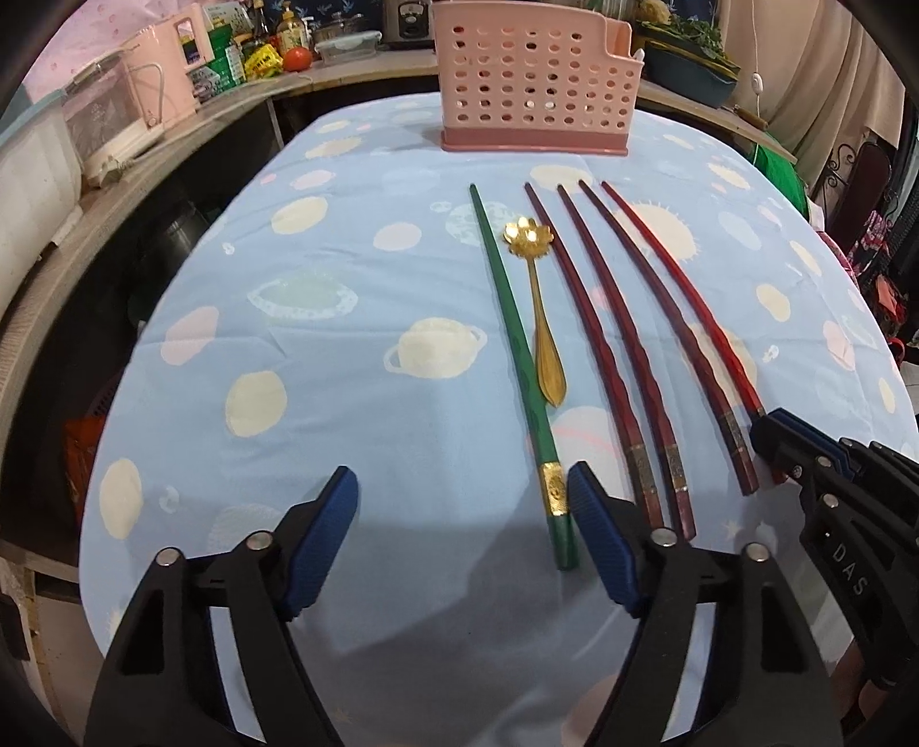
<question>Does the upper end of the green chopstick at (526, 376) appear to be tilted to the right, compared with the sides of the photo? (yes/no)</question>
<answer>No</answer>
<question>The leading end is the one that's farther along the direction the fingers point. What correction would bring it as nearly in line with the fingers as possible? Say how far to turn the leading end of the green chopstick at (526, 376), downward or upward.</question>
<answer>Turn it 42° downward</answer>
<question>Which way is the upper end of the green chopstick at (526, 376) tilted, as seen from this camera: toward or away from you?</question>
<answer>Away from me</answer>
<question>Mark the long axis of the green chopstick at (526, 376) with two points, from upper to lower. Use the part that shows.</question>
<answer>(471, 184) and (567, 570)</answer>
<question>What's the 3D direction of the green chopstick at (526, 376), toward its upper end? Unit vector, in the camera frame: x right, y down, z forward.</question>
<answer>[-0.12, -0.84, 0.53]</answer>
